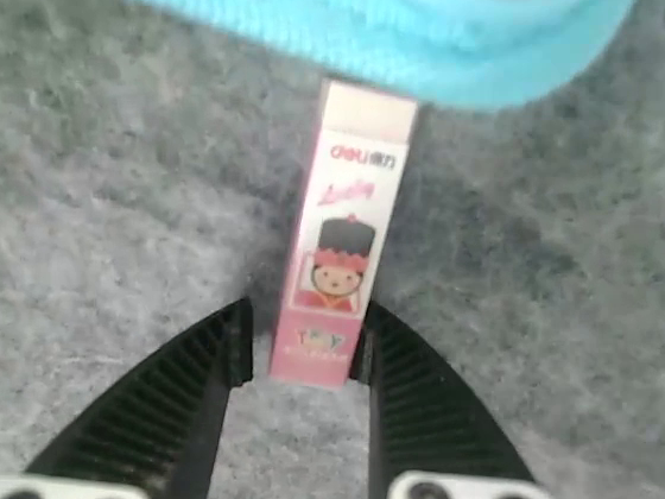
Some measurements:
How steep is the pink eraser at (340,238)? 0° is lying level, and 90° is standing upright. 1 deg
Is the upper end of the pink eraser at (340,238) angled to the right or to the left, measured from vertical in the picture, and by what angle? right by 14 deg
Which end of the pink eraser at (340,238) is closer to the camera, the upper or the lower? upper
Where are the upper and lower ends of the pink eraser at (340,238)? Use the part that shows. (377,89) and (304,386)
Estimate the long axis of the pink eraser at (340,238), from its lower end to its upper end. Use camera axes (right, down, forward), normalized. [0.22, -0.91, -0.36]
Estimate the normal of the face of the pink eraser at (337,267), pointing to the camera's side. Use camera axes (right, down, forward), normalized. [0.10, 0.40, -0.91]
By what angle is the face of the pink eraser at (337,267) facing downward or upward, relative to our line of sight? down by 26 deg
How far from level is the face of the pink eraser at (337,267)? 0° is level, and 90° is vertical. 1 deg
